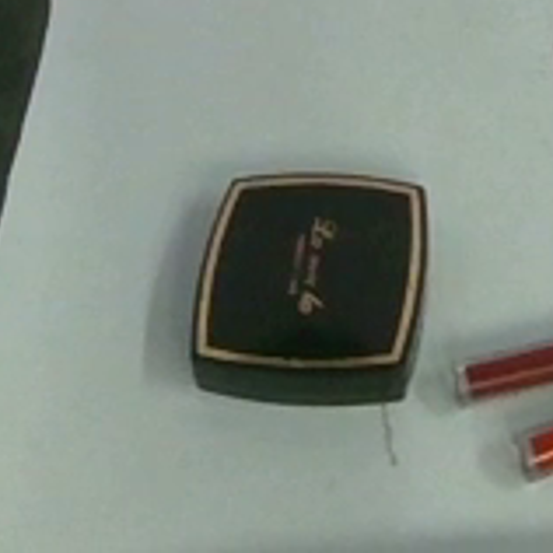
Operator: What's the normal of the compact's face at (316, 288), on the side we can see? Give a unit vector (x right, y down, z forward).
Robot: [-0.11, -0.52, -0.85]
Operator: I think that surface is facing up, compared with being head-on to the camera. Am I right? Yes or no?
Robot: yes
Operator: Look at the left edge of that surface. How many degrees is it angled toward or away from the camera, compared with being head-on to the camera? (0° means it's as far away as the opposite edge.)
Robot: away by 6 deg
